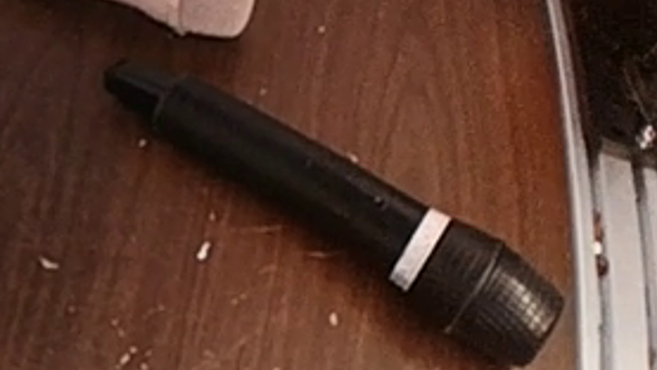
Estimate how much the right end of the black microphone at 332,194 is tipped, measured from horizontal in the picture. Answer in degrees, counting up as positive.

-32

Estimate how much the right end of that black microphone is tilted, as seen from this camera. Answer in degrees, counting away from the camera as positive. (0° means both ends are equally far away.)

-14

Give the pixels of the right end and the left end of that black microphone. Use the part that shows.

547,338 and 109,67

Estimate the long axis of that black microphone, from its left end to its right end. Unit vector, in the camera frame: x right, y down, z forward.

[0.84, 0.49, -0.23]

